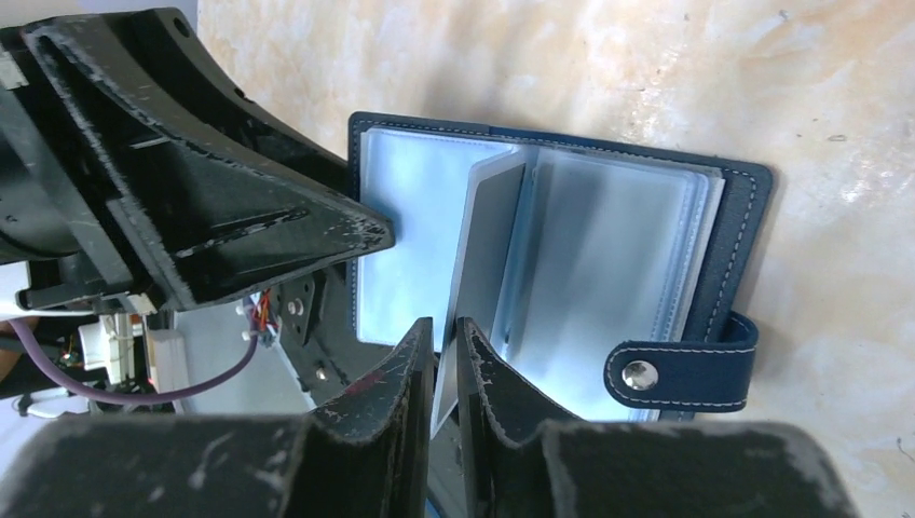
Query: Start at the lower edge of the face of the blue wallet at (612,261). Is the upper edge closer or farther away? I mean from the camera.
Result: closer
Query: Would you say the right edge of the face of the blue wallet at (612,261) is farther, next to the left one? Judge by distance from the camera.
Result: no
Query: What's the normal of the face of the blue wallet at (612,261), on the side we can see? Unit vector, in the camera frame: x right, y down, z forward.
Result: x=-0.70, y=0.18, z=-0.69
